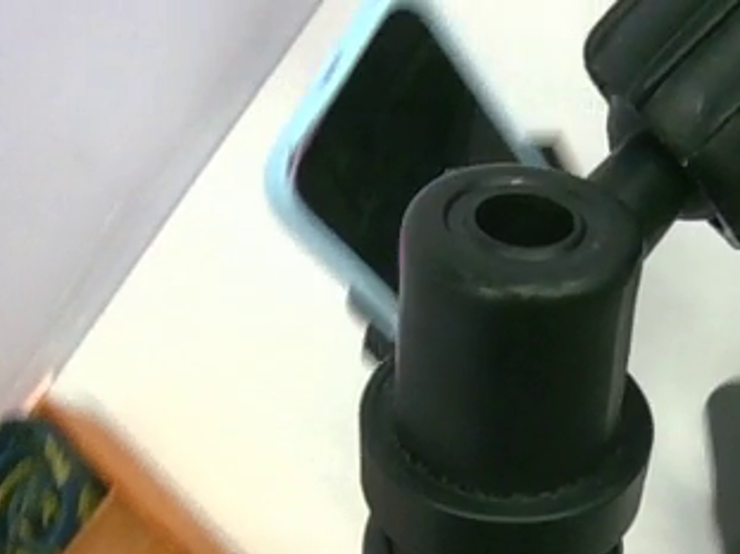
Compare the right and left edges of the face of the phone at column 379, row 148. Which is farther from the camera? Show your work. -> Normal (right, down, forward): (0.67, 0.06, -0.74)
Result: right
